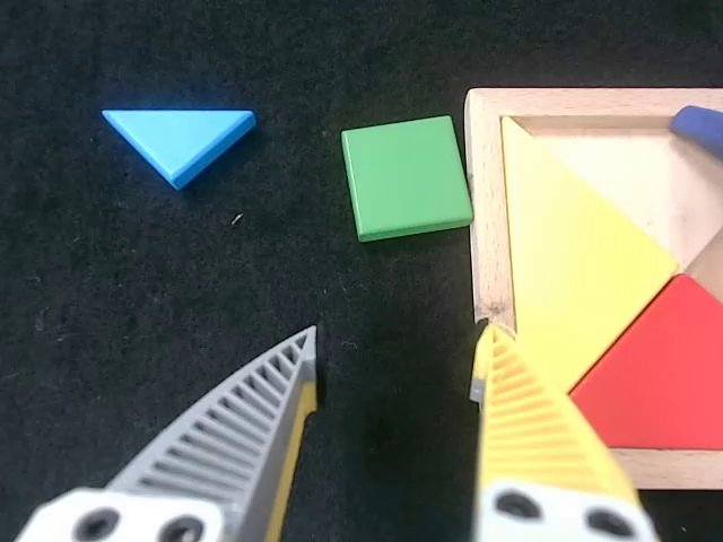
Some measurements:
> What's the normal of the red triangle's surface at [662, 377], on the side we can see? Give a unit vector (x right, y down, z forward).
x=0.04, y=-0.19, z=-0.98
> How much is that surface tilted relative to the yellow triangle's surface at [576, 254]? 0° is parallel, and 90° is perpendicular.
2 degrees
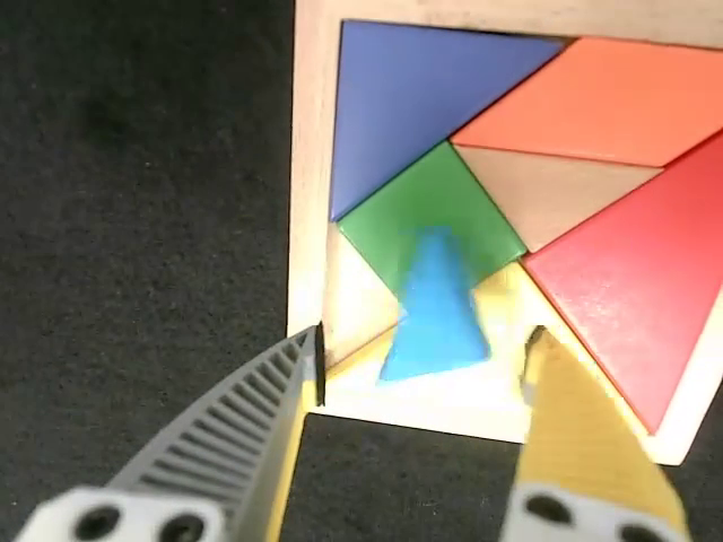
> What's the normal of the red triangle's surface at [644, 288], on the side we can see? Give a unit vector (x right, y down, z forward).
x=-0.09, y=0.41, z=-0.91
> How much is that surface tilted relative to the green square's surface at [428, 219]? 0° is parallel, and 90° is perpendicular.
1 degree
